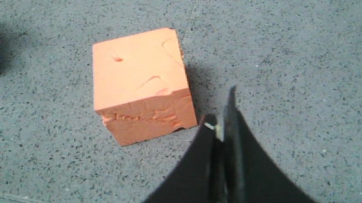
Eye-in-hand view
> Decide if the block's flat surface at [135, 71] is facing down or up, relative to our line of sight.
Up
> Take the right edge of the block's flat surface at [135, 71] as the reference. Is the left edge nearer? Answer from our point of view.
No
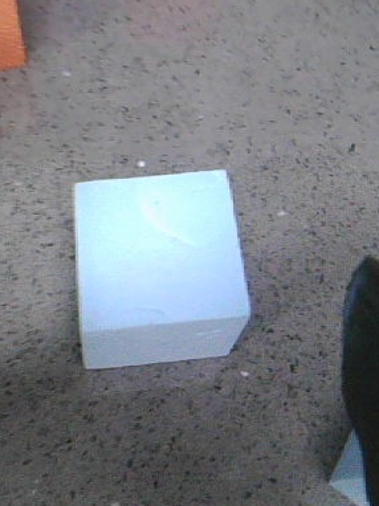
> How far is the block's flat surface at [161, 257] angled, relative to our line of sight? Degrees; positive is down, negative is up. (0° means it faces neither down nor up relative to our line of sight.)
-23
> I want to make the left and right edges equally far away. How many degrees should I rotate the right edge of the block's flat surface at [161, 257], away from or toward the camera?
Turn it toward the camera by 3°
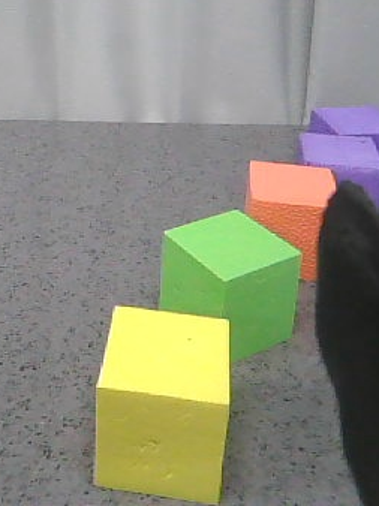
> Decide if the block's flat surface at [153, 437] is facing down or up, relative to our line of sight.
Down
